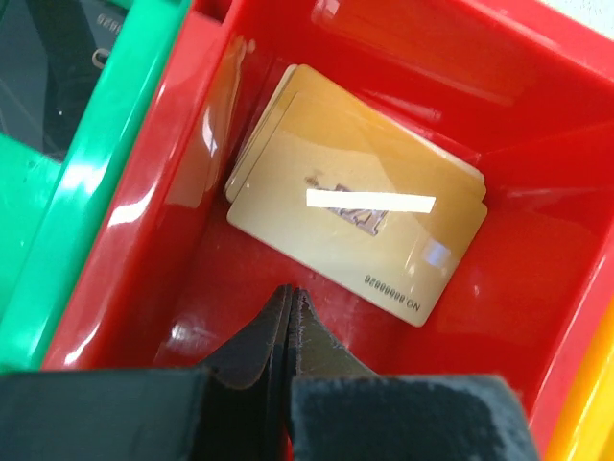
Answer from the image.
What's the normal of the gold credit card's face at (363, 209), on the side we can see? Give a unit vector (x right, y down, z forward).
[0.09, 0.08, -0.99]
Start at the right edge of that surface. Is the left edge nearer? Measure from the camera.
yes
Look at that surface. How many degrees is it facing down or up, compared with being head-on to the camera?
2° down
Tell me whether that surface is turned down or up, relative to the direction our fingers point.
up
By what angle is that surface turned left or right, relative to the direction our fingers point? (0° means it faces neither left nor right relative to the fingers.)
7° right
